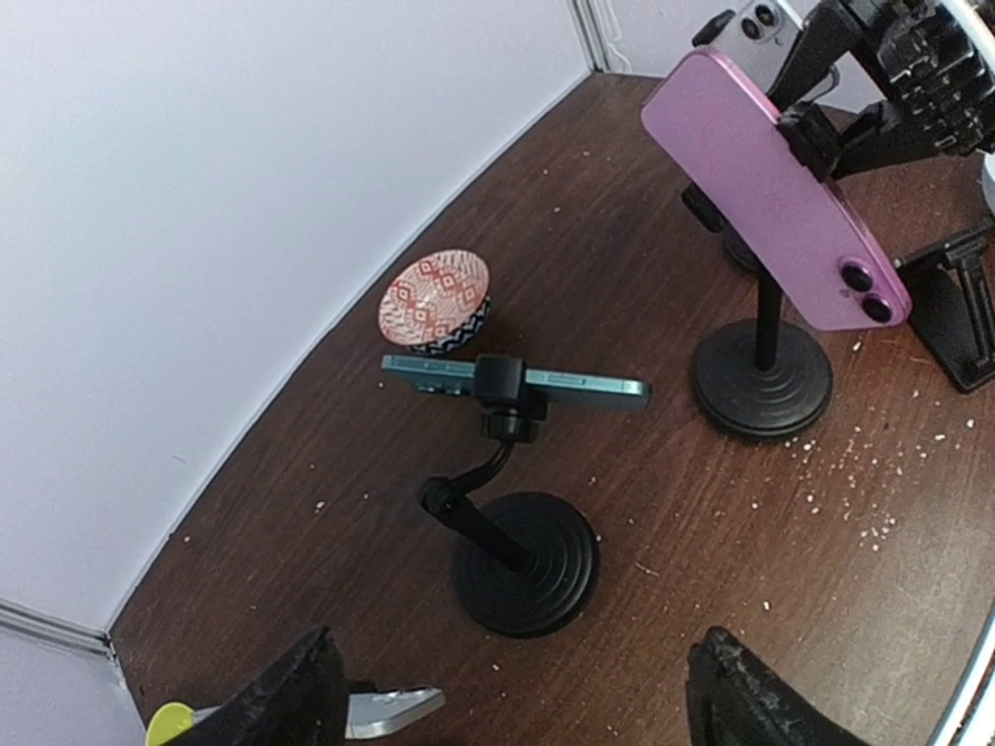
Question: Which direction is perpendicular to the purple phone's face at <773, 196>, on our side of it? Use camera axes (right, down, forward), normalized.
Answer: [-0.70, 0.70, -0.15]

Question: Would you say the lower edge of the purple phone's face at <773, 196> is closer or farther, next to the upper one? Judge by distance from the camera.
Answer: farther

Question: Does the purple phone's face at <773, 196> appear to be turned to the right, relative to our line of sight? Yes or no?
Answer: no

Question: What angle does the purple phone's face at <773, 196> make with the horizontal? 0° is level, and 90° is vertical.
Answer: 90 deg

